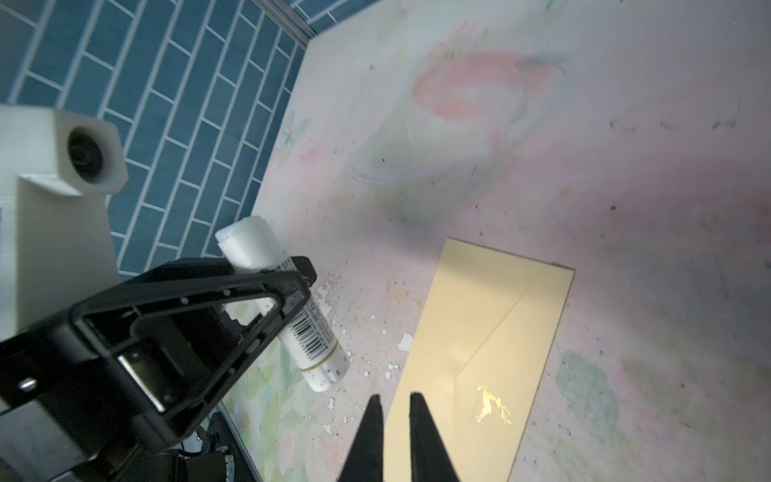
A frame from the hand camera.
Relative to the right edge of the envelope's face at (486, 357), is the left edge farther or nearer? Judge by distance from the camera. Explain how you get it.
Normal (right, down, forward): [-0.63, -0.28, -0.72]
Result: Farther
